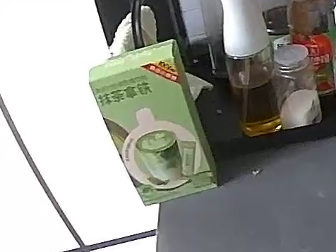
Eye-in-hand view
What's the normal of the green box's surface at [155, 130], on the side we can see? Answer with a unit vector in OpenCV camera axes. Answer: x=-0.05, y=0.57, z=-0.82
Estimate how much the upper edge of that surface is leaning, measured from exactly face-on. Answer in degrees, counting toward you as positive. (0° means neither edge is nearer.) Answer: 36
